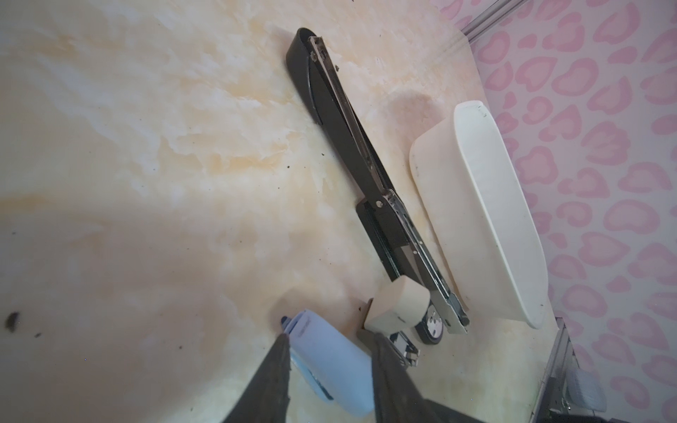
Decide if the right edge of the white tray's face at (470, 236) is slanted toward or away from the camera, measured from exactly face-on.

Toward.

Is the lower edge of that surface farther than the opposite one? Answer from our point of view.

Yep.

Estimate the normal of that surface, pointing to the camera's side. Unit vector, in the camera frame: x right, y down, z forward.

x=-0.76, y=0.37, z=-0.53

